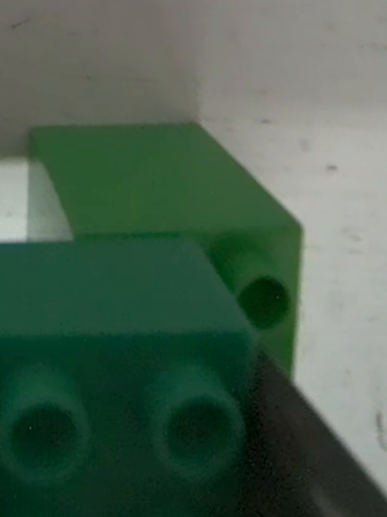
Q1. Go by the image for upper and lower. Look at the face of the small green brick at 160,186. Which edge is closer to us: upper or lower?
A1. lower

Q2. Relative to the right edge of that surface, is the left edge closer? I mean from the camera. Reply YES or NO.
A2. YES

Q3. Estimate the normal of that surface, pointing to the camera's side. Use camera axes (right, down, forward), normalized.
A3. x=0.12, y=-0.87, z=-0.48

